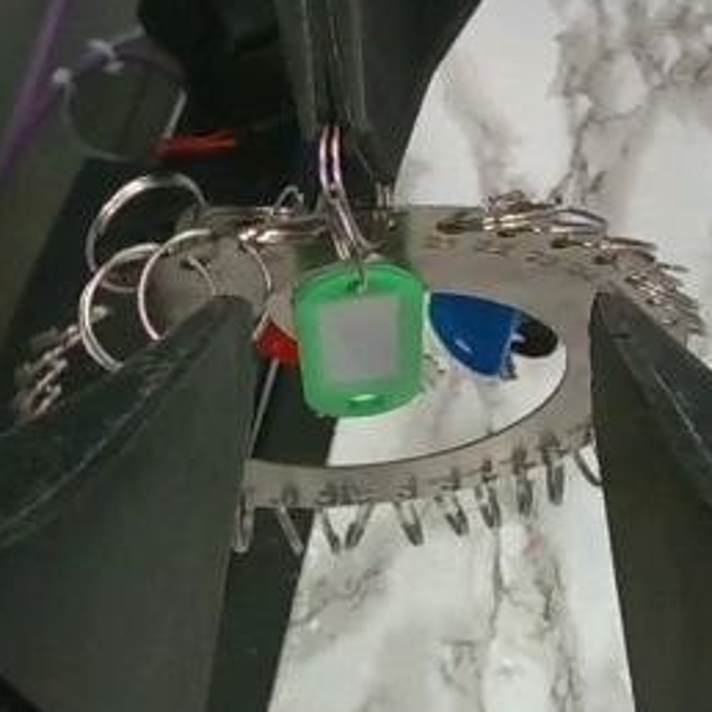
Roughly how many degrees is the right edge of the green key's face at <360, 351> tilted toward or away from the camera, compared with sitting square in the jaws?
3° away
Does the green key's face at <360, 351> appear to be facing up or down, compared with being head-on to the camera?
down
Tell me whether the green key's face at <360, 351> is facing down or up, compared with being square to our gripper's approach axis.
up
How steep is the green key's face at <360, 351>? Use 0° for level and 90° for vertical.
76°
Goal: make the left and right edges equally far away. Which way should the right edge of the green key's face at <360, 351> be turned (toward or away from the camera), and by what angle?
0°
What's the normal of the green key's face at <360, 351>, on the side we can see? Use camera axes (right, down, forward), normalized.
[0.00, 0.74, -0.67]
